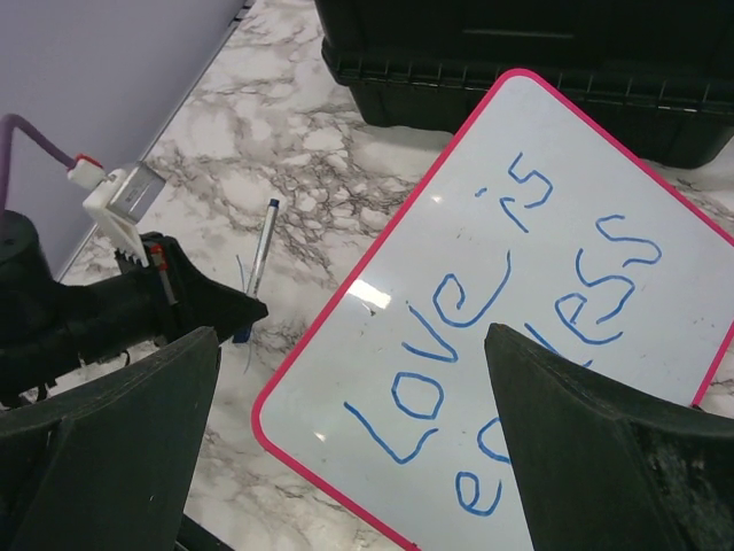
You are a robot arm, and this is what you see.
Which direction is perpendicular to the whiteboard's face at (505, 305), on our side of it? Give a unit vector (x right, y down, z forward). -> (0.16, -0.14, -0.98)
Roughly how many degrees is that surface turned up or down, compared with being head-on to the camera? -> Up by 5°.
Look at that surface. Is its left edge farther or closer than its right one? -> Closer.
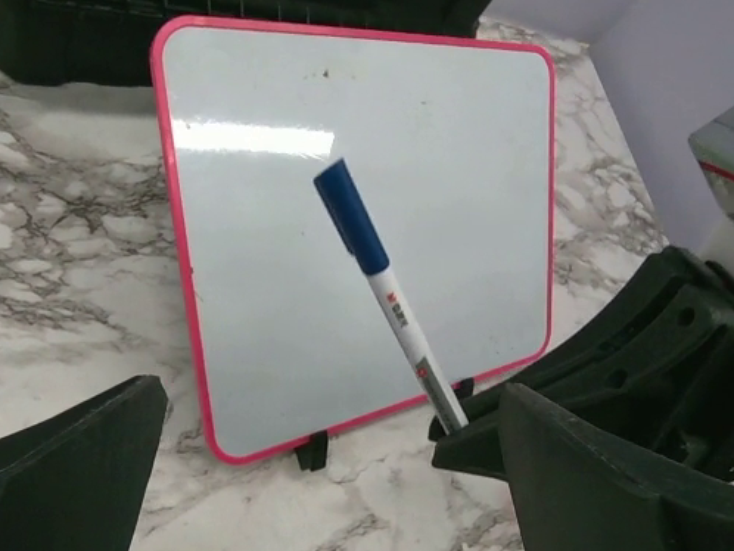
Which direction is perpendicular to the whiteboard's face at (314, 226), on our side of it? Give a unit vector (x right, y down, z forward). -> (0.59, 0.11, -0.80)
